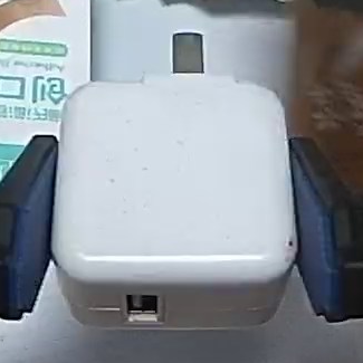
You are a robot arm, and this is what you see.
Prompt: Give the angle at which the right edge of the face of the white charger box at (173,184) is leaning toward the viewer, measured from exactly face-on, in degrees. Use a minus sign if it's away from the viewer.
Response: 2

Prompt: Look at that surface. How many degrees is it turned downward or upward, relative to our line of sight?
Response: 31° upward.

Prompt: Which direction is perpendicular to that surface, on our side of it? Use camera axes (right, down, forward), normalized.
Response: x=-0.02, y=-0.52, z=-0.85

